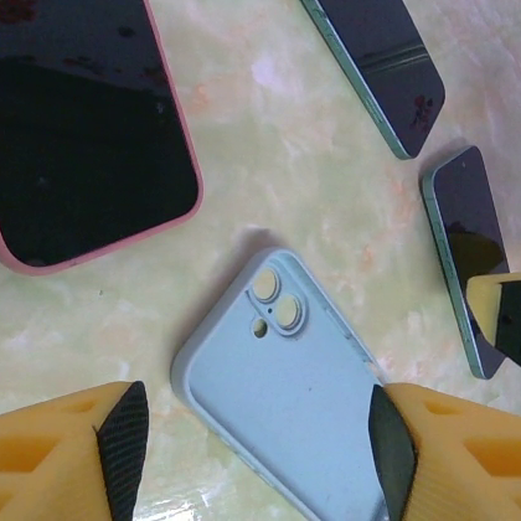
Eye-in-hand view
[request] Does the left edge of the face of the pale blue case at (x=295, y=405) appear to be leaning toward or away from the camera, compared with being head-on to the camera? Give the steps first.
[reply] Normal (right, down, forward): (0.66, -0.01, -0.76)
Result: toward the camera
